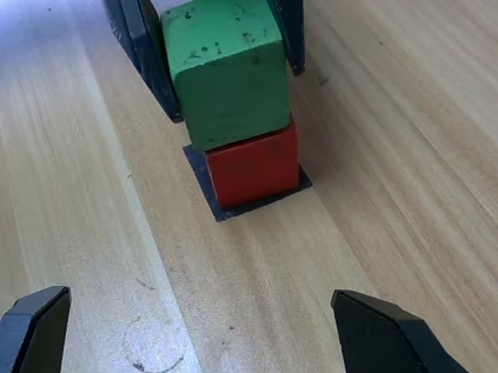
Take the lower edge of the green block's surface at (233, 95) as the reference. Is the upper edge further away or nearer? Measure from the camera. nearer
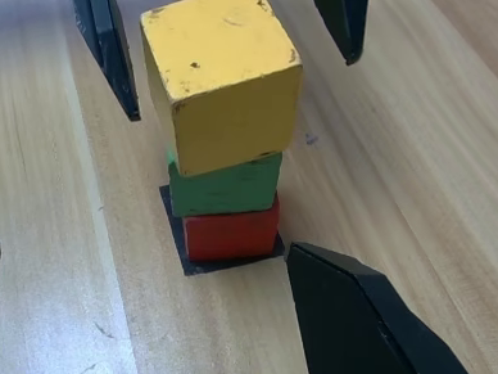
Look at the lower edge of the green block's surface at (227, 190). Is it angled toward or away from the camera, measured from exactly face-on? away
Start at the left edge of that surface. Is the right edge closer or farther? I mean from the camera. farther
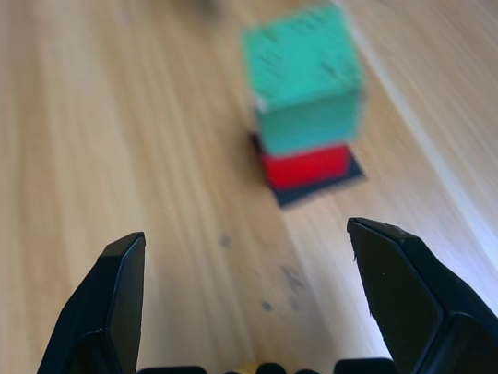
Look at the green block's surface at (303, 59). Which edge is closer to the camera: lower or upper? lower
